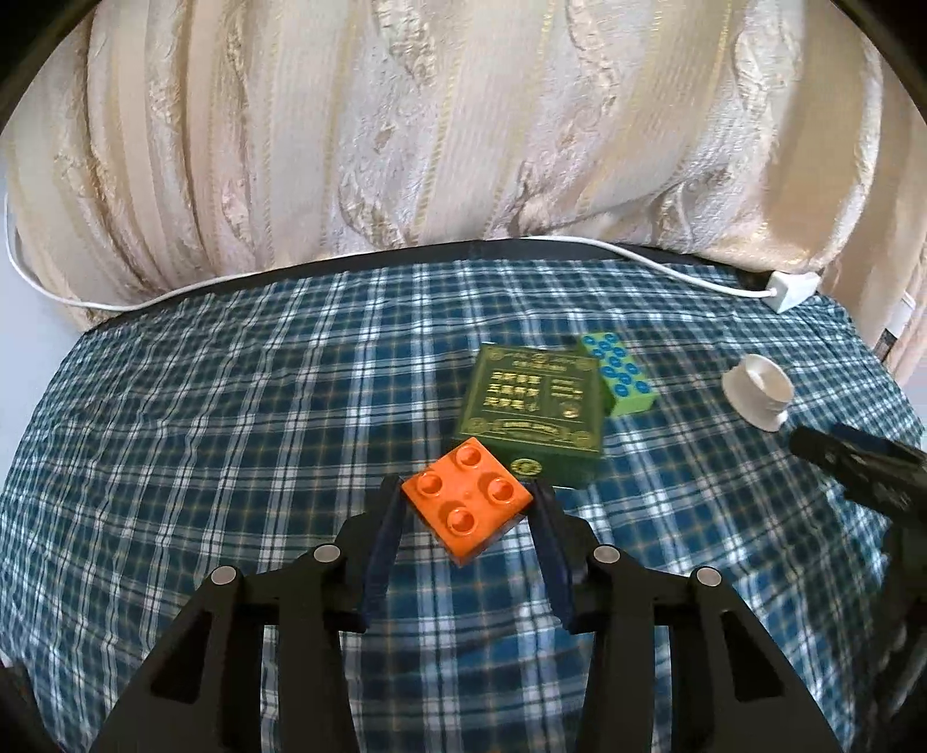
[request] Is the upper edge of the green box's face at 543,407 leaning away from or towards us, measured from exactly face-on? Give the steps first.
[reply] Normal (right, down, forward): (-0.06, -0.72, -0.70)
Result: Away
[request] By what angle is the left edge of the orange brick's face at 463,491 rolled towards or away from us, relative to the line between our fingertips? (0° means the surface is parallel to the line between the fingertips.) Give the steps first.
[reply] Normal (right, down, forward): (-0.05, -0.68, -0.74)
Line between the fingertips: (1.00, 0.01, 0.01)
Result: 4° away
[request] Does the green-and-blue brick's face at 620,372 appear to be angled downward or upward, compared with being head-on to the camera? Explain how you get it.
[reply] Normal (right, down, forward): (-0.01, -0.72, -0.69)
Result: Up
